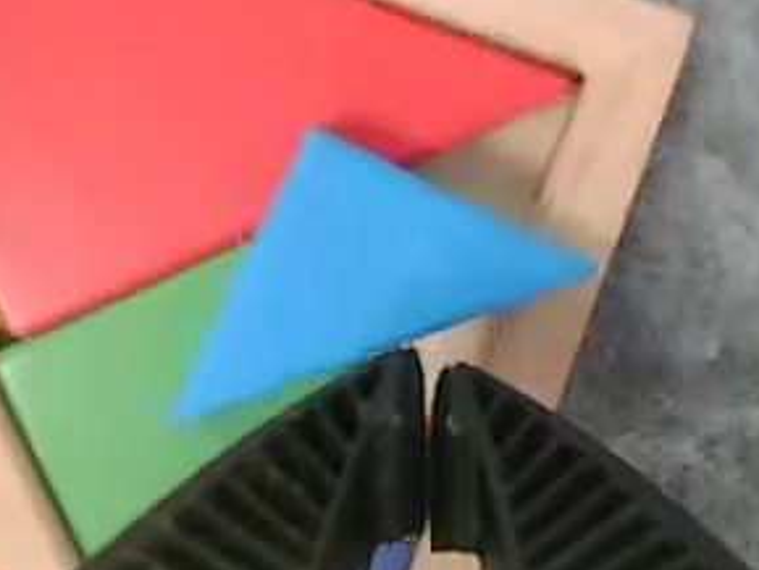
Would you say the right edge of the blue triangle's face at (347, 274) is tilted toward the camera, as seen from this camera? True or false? true
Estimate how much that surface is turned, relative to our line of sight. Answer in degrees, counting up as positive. -8
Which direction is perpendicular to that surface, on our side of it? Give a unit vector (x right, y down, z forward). (-0.24, 0.14, -0.96)
